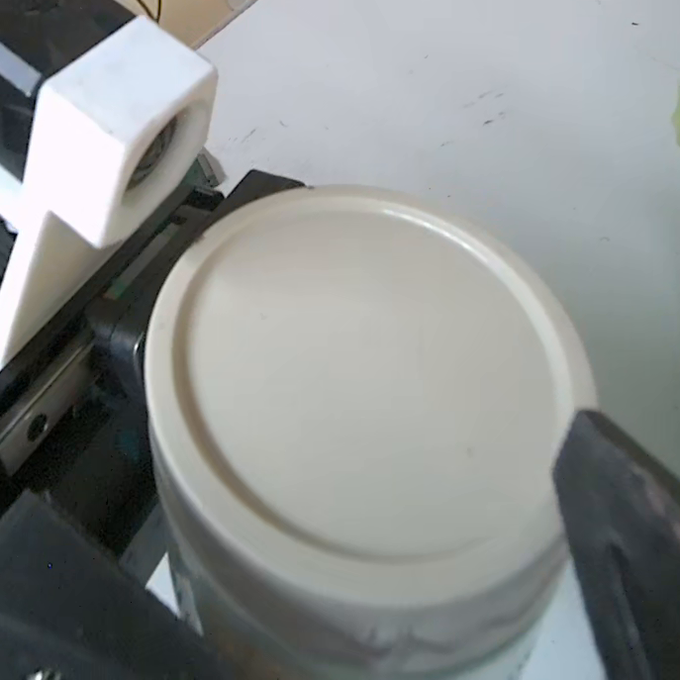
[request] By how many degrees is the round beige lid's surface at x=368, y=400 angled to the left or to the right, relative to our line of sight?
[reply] 7 degrees right
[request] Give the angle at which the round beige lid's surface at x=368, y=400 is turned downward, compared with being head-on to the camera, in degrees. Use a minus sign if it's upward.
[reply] -27
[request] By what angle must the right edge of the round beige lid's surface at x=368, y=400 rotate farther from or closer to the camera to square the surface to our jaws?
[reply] turn it 3 degrees farther from the camera
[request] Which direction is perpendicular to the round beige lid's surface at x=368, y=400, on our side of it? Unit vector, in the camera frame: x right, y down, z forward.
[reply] x=0.07, y=-0.51, z=-0.85
